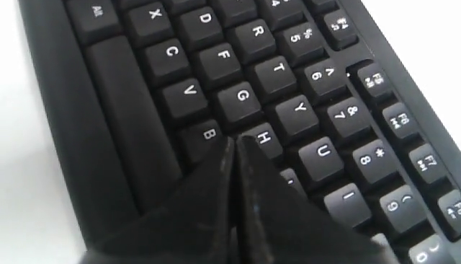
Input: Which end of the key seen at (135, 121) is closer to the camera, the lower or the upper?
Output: Lower
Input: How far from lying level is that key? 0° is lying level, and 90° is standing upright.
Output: 0 degrees
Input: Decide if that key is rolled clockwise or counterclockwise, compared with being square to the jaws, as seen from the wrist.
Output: Counterclockwise
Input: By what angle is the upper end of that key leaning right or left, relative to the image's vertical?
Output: 20 degrees left
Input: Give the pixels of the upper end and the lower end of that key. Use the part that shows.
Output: (105, 40) and (164, 204)
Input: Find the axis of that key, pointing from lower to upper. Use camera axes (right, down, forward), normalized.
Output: [-0.40, -0.90, 0.17]
